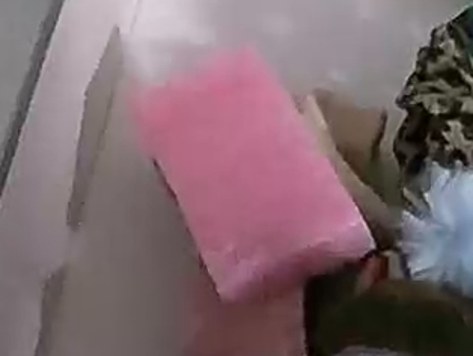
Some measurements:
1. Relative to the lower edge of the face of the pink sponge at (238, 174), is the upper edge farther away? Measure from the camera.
Yes.
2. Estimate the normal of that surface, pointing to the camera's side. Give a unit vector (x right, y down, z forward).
(-0.14, -0.44, -0.89)
